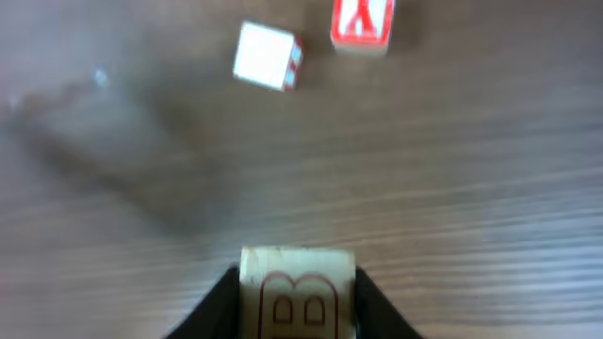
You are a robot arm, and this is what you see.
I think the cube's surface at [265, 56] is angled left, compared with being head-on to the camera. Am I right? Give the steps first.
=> Normal (right, down, forward): x=-0.18, y=0.25, z=-0.95
Result: Yep
